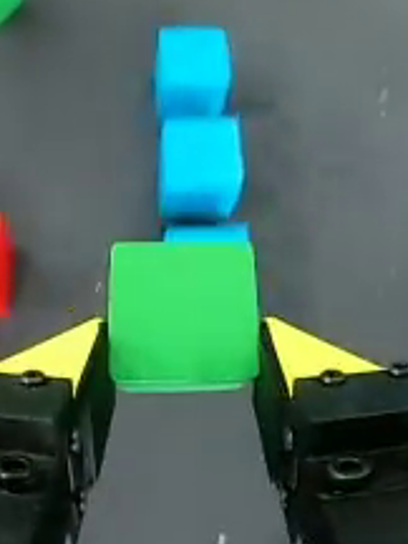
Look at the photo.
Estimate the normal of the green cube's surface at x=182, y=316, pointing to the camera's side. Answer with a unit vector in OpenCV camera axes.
(0.06, -0.23, -0.97)
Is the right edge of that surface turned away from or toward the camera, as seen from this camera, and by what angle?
1 degree away from the camera.
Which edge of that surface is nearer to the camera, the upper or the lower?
The lower edge.
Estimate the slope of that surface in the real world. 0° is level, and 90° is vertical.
6 degrees.
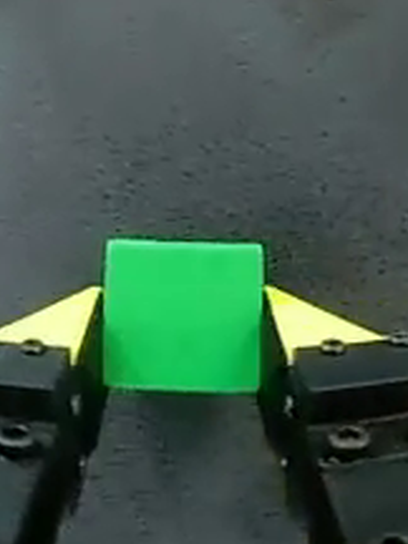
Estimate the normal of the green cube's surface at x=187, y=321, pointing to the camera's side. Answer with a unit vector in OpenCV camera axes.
(0.05, -0.04, -1.00)
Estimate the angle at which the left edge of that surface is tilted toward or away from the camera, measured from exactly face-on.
1 degree toward the camera.
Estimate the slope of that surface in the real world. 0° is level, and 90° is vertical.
1 degree.
